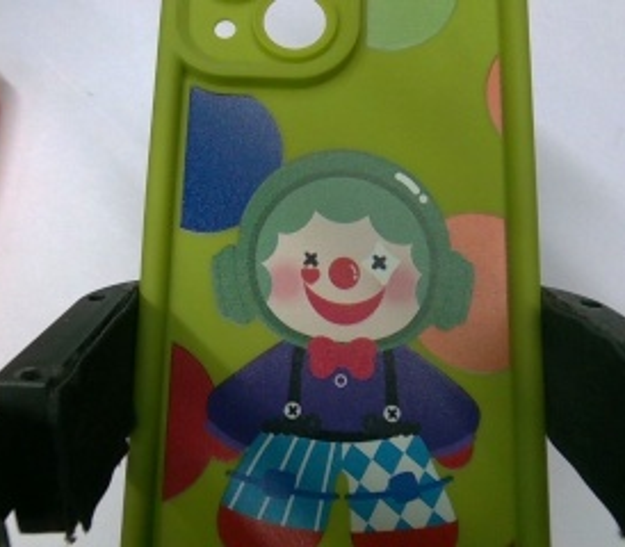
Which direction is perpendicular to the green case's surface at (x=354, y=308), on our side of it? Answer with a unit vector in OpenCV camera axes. [0.05, -0.15, -0.99]
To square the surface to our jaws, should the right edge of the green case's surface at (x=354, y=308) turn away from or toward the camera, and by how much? Turn it away from the camera by 1°.
